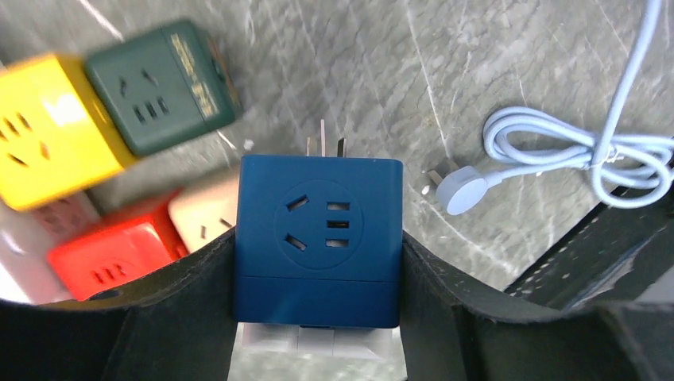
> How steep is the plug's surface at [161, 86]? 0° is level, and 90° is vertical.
3°
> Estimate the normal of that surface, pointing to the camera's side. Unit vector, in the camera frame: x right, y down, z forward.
(0.16, 0.26, -0.95)
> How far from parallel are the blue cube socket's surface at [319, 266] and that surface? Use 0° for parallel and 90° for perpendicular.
31°
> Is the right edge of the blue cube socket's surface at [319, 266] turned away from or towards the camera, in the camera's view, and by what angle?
towards the camera by 4°
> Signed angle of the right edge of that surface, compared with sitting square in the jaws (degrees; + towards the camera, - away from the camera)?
1
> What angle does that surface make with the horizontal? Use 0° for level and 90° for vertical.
30°
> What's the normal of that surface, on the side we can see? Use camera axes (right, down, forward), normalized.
(-0.02, -0.24, -0.97)
